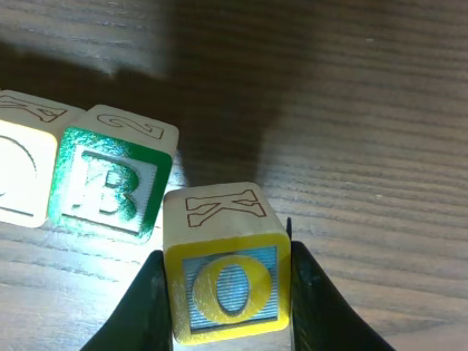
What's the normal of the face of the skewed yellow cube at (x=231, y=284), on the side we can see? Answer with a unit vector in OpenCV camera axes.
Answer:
x=0.14, y=0.31, z=-0.94
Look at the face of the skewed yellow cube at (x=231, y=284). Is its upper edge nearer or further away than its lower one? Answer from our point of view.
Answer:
nearer
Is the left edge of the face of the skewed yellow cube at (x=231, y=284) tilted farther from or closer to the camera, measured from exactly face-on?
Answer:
closer to the camera
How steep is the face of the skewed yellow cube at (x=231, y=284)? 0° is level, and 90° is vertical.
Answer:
5°
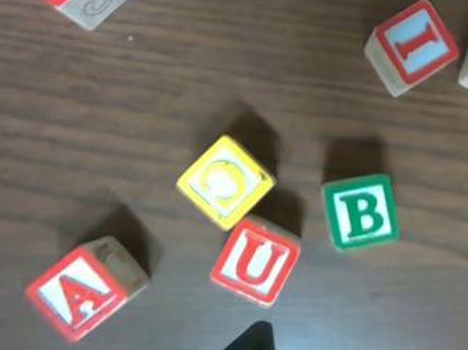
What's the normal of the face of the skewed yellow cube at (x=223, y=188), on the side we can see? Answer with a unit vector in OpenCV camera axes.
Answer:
x=-0.17, y=0.00, z=-0.99
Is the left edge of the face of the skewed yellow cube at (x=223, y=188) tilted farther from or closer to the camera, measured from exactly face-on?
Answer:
farther from the camera
